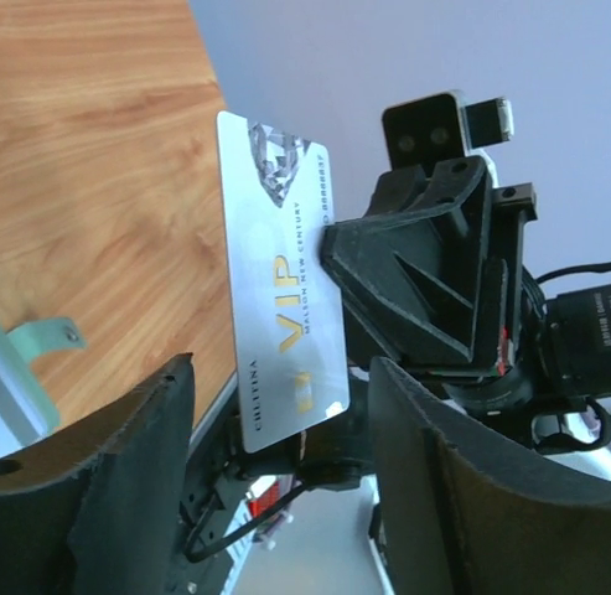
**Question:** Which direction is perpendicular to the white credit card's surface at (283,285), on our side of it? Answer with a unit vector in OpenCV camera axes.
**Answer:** (0.83, -0.07, -0.56)

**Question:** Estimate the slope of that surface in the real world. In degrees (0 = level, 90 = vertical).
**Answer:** 13 deg

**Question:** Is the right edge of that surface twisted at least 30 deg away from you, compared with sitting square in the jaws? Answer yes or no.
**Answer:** yes

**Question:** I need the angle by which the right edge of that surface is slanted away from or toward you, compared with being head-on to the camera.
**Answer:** 54 deg away from me

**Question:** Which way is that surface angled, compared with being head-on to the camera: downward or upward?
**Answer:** upward

